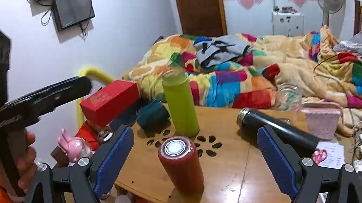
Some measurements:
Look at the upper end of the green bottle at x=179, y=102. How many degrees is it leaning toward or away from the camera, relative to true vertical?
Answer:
2° away
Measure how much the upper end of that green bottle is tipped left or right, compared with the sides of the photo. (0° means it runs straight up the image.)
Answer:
13° left
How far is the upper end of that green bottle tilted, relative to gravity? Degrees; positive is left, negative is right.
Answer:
0
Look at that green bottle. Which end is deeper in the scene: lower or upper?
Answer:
lower
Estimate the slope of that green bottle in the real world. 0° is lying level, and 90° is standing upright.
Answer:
88°
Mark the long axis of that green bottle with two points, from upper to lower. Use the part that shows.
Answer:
x=171, y=68 and x=188, y=137
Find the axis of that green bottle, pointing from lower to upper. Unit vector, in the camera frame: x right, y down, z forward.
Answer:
(-0.19, -0.84, -0.50)
